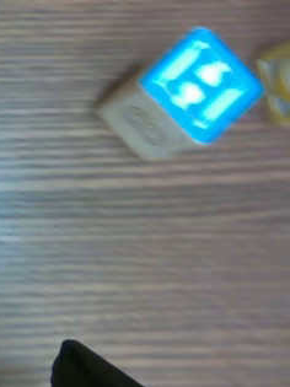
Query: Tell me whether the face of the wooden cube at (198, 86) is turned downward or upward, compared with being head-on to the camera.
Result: Up
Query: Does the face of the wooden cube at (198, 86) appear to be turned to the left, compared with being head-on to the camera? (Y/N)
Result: N
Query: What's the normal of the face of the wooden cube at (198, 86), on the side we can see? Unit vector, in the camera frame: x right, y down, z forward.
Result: [0.49, -0.07, -0.87]
